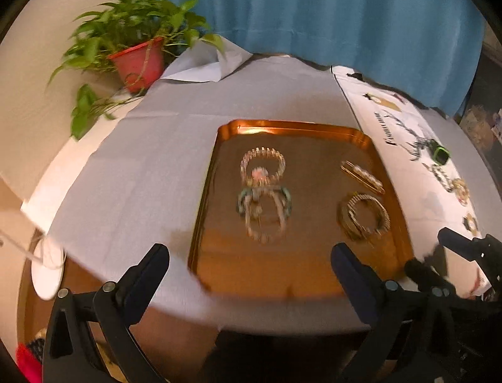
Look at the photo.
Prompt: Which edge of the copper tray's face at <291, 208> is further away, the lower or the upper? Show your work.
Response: Normal (right, down, forward): (0.00, -0.58, -0.82)
Result: Upper

